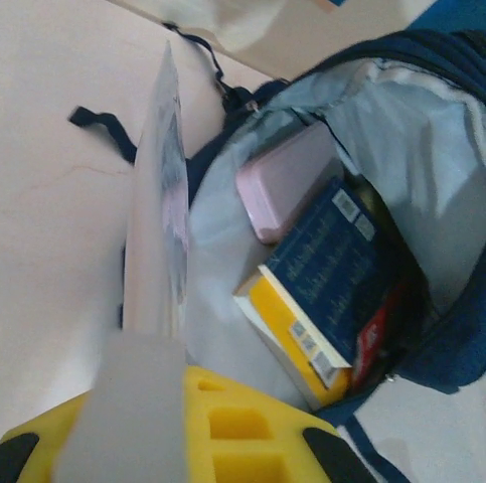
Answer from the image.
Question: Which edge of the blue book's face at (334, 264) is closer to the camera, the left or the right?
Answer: left

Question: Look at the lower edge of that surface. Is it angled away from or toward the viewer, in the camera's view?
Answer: toward

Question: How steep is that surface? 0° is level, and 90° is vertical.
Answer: 9°

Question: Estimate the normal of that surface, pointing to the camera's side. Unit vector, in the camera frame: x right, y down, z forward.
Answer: x=0.56, y=-0.32, z=-0.76

